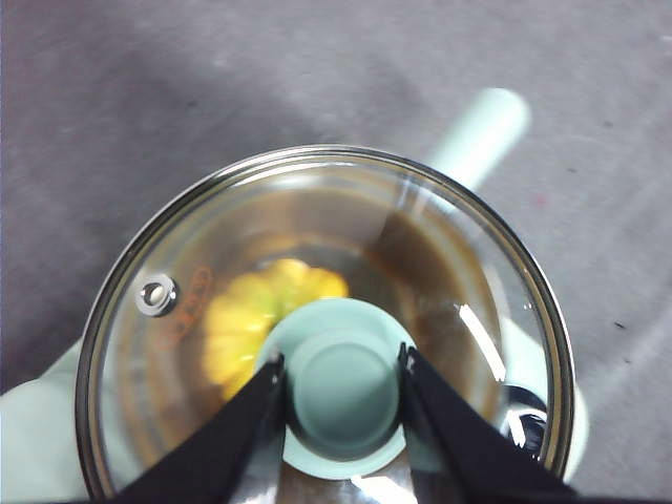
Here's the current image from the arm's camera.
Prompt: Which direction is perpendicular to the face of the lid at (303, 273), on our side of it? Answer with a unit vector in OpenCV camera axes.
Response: x=0.04, y=-0.14, z=-0.99

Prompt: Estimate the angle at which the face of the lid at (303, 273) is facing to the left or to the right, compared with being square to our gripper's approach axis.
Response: 4 deg to the right

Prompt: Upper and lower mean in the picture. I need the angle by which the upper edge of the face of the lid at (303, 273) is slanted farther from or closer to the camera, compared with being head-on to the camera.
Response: 6 deg farther from the camera

